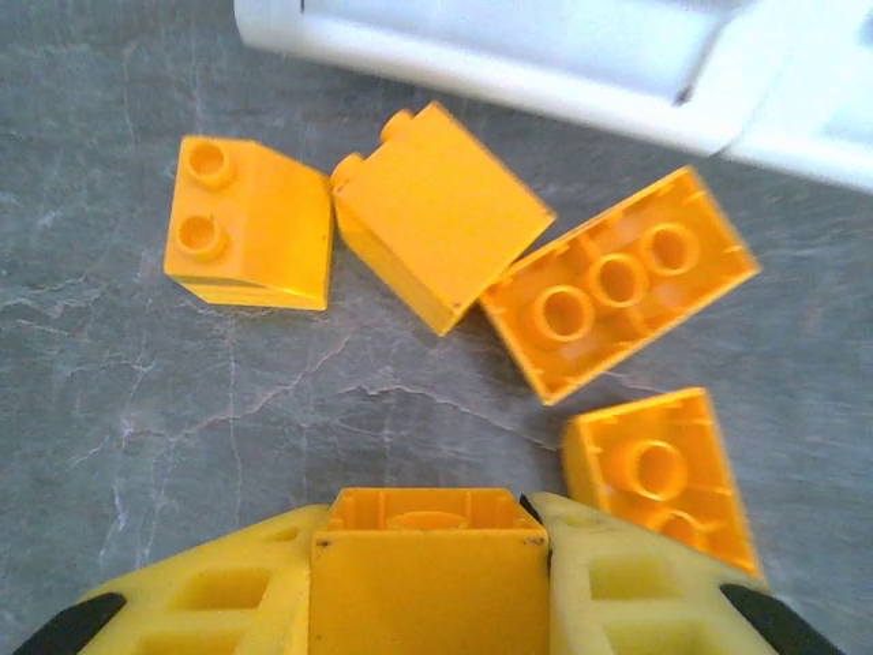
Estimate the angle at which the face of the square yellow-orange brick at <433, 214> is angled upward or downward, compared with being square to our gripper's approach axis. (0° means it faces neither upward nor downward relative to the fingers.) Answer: upward by 35°
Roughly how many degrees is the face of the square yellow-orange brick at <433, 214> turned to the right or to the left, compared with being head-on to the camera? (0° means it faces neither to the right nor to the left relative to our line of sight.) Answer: to the right by 7°
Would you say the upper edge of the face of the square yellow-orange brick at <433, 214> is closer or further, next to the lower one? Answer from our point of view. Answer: further
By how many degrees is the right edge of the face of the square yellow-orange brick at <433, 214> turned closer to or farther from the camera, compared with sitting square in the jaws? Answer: farther from the camera by 7°
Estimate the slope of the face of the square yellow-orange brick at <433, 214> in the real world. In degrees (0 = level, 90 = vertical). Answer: 1°
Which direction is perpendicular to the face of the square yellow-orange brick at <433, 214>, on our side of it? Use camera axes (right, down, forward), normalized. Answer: x=0.11, y=-0.16, z=-0.98
